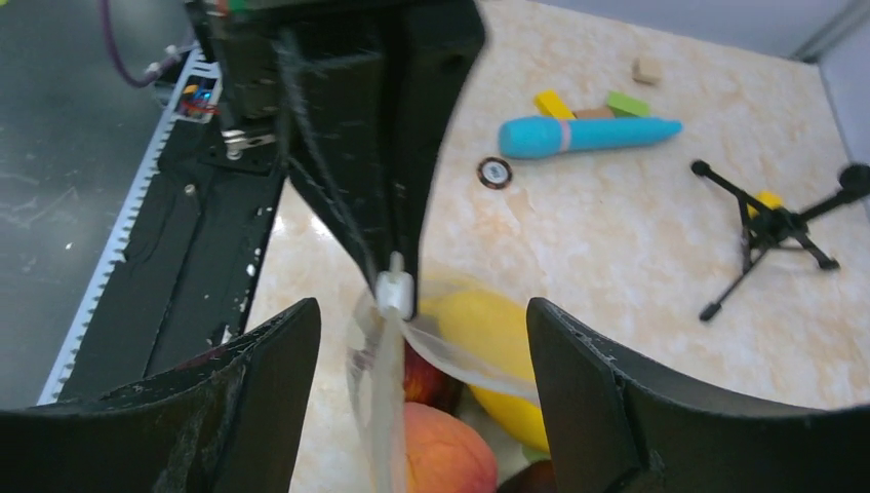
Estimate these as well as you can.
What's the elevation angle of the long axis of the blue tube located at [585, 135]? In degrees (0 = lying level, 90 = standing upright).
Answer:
4 degrees
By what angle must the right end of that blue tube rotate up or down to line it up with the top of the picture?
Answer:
turn it down by 3 degrees
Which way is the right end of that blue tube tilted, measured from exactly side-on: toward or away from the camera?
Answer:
away
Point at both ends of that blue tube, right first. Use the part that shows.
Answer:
[681, 130] and [499, 140]
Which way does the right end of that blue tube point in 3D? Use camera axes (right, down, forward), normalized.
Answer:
(0.94, -0.13, 0.31)
